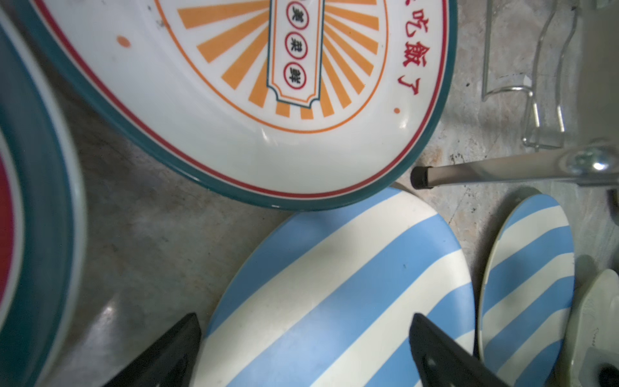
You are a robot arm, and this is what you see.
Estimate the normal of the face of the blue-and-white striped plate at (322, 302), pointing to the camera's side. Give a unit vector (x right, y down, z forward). x=0.47, y=0.02, z=-0.88
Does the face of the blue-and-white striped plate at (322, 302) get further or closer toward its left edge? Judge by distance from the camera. closer
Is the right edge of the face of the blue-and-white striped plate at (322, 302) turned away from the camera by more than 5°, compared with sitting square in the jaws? yes
